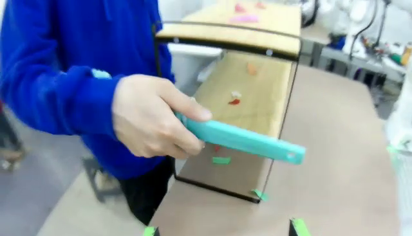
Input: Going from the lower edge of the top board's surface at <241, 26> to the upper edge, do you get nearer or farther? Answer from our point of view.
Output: Farther.
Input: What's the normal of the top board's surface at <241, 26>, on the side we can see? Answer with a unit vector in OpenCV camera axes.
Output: x=-0.02, y=-0.78, z=-0.62
